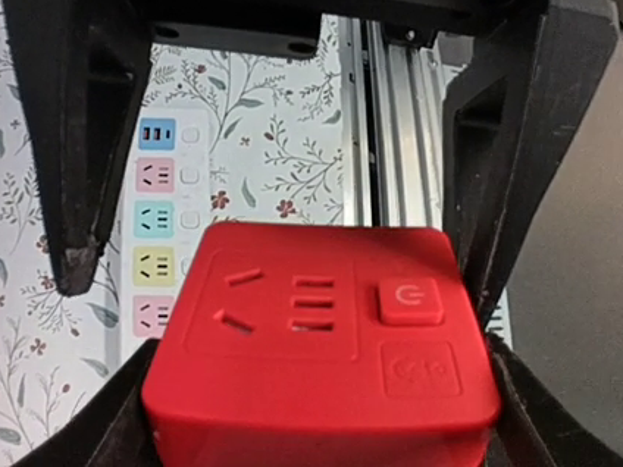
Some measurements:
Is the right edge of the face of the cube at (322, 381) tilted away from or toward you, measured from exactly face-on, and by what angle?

3° away from me

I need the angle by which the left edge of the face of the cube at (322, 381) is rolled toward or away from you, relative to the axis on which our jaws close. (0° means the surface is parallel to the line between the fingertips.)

2° toward me

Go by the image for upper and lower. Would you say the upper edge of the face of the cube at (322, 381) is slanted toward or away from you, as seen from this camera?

away from me

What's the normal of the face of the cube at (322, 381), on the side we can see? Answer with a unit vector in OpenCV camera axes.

(0.02, -0.80, -0.60)

